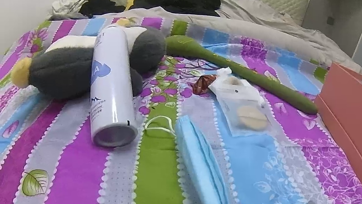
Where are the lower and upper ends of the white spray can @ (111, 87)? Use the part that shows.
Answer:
(114, 148) and (114, 26)
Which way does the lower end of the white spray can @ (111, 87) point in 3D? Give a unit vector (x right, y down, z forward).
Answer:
[0.21, 0.80, -0.56]
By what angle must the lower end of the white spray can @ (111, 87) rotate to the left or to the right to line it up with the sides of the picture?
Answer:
0 deg
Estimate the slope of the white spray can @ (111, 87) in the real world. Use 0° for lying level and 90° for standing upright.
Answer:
27 deg
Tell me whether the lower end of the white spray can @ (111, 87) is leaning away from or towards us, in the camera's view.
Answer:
towards
